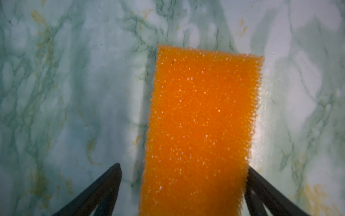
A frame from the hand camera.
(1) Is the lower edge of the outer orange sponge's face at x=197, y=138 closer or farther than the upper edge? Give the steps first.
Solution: Normal (right, down, forward): [-0.10, 0.08, -0.99]
Result: Farther
